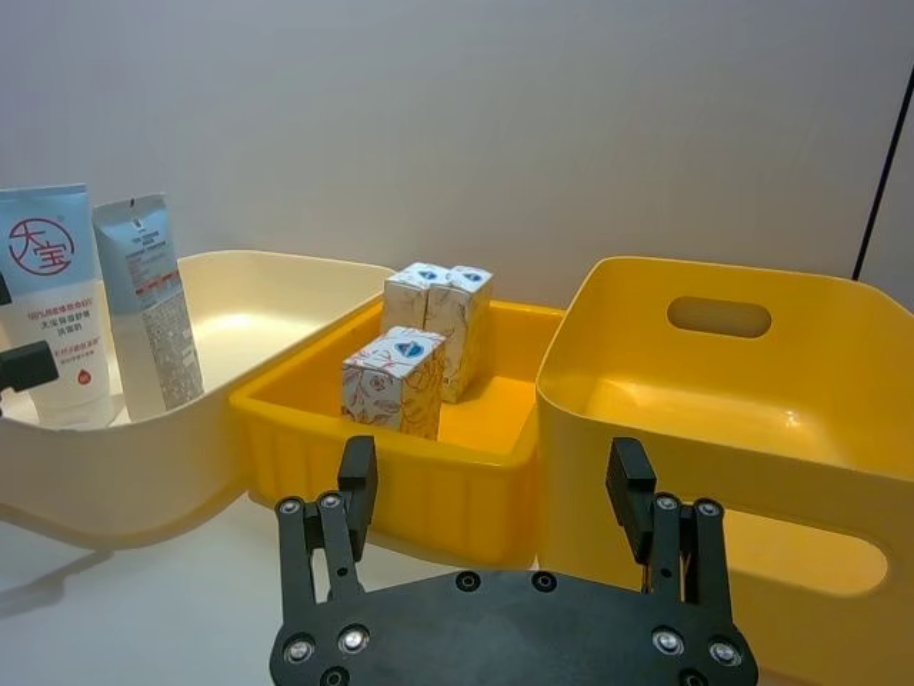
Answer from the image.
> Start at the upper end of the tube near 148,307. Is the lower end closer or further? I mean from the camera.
Further.
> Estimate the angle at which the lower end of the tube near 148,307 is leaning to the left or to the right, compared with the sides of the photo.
Right by 9 deg.
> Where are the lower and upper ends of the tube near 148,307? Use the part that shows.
165,414 and 131,195
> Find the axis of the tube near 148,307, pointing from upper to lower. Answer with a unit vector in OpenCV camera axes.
(0.02, 0.97, 0.25)
